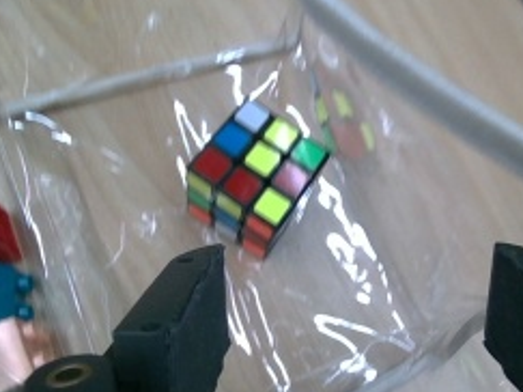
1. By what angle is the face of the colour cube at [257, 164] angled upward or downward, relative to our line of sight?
27 deg upward
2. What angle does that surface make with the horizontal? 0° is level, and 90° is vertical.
1 deg
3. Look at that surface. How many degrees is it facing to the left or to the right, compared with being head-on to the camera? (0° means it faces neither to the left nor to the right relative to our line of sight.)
7 deg to the right
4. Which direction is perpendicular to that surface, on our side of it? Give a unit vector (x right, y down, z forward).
x=0.12, y=-0.39, z=-0.91
